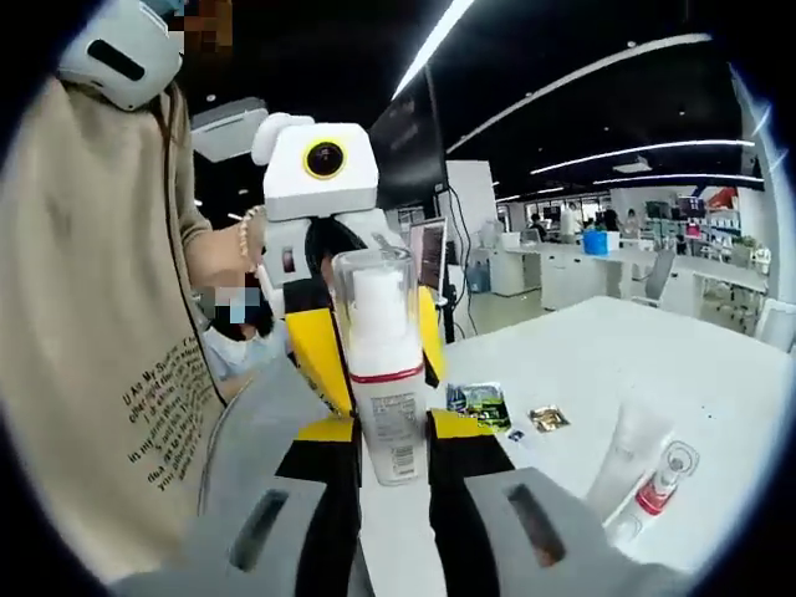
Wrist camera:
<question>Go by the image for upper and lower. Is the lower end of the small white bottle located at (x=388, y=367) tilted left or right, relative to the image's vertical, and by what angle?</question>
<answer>Right by 7 degrees.</answer>
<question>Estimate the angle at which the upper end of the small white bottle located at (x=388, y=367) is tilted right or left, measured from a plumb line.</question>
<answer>Right by 2 degrees.</answer>
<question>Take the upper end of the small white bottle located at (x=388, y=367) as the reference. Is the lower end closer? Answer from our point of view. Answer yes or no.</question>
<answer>No.</answer>
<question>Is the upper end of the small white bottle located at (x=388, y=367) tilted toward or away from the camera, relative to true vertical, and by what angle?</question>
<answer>Toward by 2 degrees.</answer>
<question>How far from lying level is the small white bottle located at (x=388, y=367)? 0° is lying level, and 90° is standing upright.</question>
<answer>87 degrees.</answer>
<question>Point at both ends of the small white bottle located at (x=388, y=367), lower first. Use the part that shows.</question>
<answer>(x=403, y=483) and (x=375, y=248)</answer>
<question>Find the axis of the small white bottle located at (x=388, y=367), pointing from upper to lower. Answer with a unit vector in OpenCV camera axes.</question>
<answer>(0.09, 0.96, 0.26)</answer>
